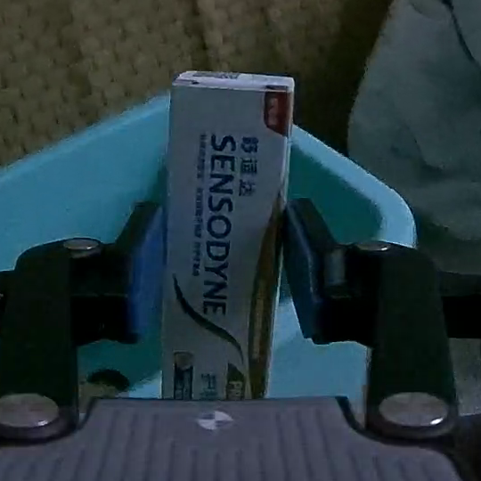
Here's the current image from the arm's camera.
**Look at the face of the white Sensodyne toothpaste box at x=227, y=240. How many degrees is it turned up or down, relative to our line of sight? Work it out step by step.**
Normal (right, down, forward): [-0.02, 0.31, -0.95]
Result: down by 18 degrees

